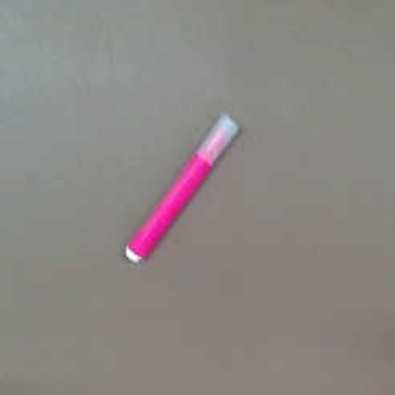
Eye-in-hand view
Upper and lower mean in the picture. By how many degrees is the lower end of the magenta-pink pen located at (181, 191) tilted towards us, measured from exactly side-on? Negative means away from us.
-1
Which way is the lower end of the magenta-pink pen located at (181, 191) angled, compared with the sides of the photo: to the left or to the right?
left
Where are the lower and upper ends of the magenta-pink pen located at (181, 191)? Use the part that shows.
(131, 260) and (233, 120)
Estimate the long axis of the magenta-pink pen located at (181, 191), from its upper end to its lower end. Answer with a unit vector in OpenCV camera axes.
x=-0.61, y=0.79, z=0.00
